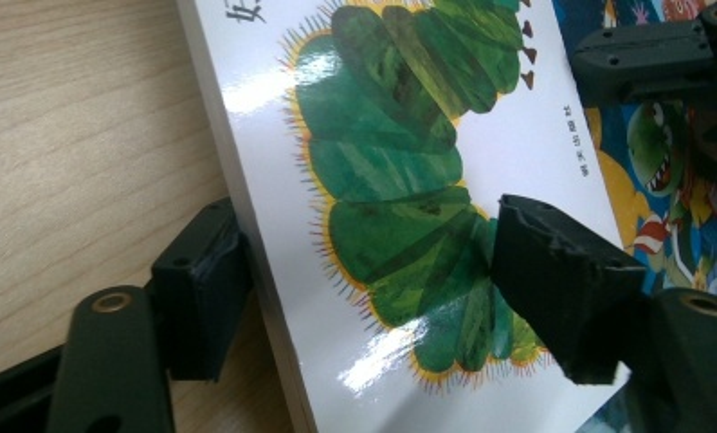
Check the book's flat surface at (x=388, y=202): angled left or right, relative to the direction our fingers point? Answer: right
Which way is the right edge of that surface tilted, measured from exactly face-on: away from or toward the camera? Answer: away from the camera
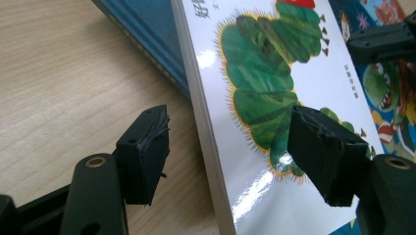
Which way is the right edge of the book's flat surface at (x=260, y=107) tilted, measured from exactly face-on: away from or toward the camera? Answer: away from the camera
